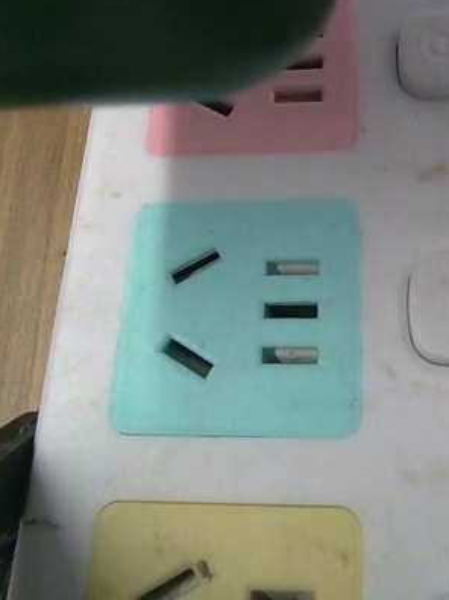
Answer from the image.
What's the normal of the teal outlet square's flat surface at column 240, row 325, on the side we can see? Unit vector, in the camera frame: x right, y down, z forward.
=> (-0.25, -0.29, -0.92)
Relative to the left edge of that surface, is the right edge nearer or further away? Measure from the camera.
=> Nearer
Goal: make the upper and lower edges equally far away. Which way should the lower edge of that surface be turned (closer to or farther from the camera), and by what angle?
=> Turn it 15° farther from the camera
